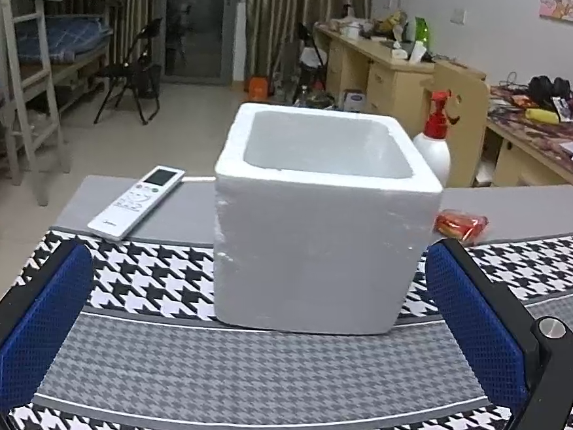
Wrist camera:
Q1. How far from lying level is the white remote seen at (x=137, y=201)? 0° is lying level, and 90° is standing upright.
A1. 0 deg

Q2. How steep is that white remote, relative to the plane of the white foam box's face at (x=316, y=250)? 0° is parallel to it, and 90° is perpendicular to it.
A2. 79 deg

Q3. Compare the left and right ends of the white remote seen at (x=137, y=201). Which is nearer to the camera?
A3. The left end

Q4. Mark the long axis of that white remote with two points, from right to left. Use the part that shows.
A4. (x=179, y=164) and (x=97, y=239)

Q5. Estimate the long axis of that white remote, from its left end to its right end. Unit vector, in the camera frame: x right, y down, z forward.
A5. (0.21, -0.50, 0.84)

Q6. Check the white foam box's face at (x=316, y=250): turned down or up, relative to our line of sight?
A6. Down

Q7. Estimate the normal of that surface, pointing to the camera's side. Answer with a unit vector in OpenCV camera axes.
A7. (-0.02, 0.53, -0.84)

